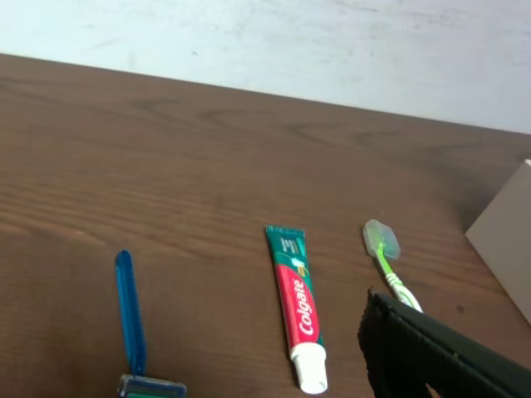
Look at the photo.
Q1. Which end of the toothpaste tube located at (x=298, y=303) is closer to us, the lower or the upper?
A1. the lower end

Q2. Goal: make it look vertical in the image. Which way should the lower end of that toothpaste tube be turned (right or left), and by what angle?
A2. turn it left by 10 degrees

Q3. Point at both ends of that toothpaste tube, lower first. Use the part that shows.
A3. (x=313, y=393) and (x=284, y=224)

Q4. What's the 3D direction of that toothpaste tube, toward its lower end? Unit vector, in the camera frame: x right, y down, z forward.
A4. (0.08, 0.64, -0.77)

